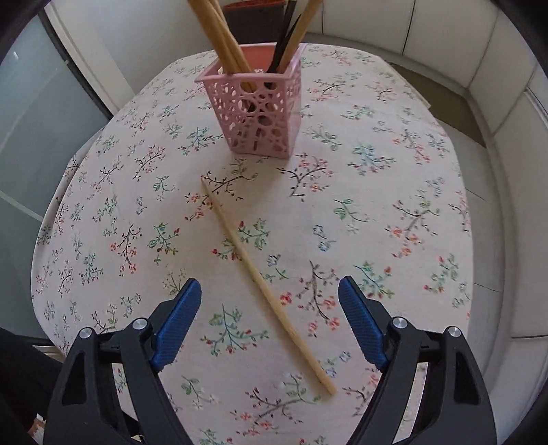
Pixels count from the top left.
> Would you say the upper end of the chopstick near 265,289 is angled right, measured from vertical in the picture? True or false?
false
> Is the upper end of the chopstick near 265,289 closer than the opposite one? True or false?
false
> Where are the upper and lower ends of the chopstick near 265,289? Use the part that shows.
201,177 and 335,393
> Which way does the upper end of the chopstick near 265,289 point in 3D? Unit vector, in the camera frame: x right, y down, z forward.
(-0.53, -0.78, 0.35)
